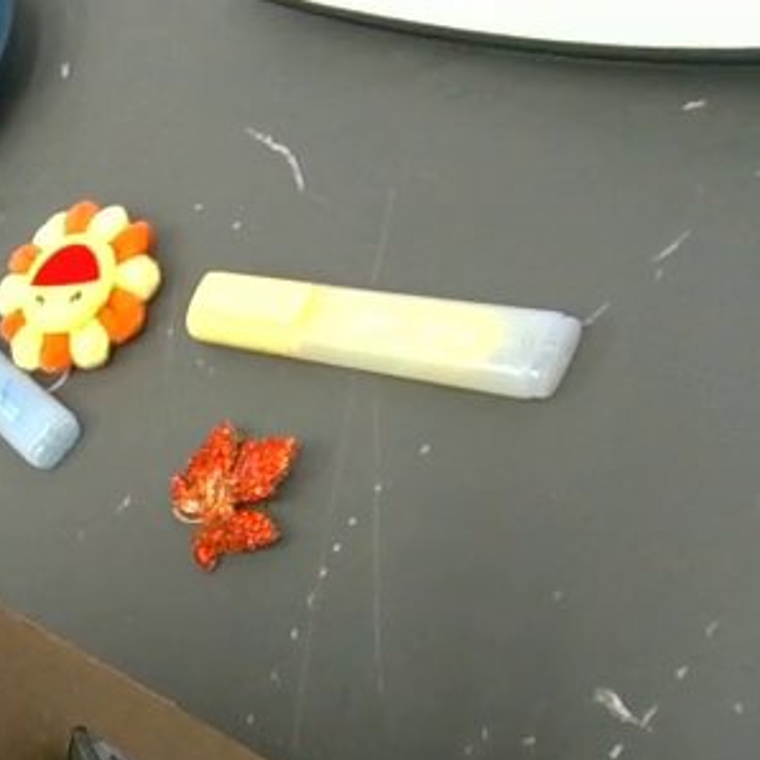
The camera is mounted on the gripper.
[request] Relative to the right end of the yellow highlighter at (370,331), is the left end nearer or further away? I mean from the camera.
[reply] Further away
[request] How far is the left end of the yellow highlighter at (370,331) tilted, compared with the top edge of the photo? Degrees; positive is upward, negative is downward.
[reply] 9
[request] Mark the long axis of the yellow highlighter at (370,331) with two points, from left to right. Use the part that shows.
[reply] (189,304) and (571,362)
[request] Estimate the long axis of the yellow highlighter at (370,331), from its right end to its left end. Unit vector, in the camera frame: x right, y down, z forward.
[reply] (-0.89, -0.21, 0.41)
